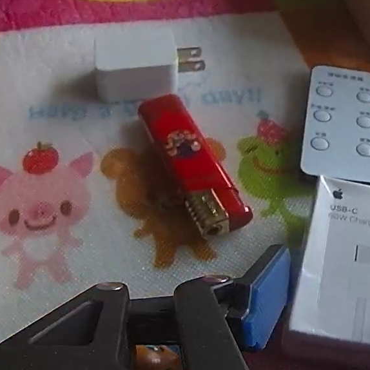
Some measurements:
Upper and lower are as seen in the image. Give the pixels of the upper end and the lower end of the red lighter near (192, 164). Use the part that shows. (154, 95) and (233, 233)
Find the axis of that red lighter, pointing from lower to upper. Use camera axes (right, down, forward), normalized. [-0.39, -0.70, 0.60]
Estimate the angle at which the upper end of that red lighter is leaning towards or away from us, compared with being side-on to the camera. 40 degrees away
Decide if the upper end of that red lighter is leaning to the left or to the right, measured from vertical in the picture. left
